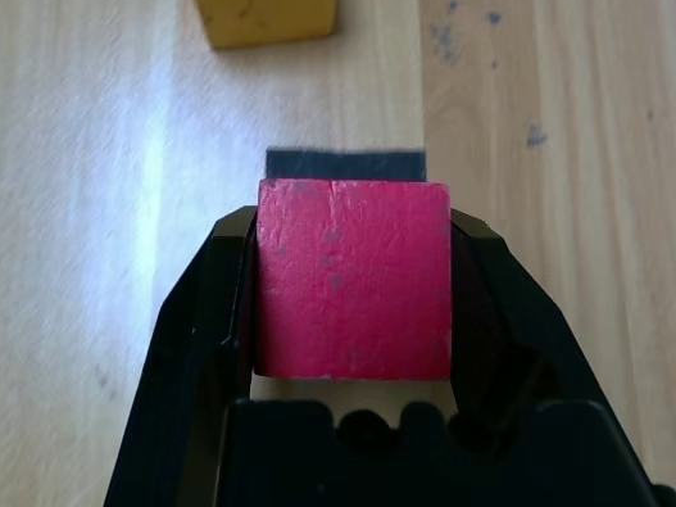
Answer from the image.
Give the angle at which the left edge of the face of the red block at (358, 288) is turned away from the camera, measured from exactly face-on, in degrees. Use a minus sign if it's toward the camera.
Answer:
-7
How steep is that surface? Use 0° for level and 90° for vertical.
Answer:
7°.
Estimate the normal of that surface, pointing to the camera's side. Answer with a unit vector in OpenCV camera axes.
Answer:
x=0.09, y=-0.01, z=-1.00
